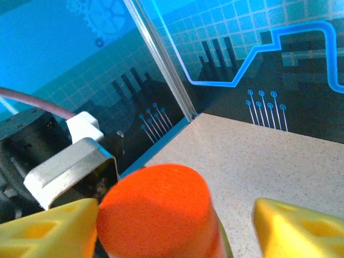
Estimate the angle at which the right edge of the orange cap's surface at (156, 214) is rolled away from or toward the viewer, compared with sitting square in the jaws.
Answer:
Toward by 8°.
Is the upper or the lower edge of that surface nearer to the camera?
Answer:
Lower.
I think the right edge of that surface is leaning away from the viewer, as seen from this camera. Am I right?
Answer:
No.
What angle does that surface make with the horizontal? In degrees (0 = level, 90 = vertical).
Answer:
17°.
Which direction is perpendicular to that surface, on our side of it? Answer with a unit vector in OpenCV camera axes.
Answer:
x=-0.16, y=-0.81, z=-0.56
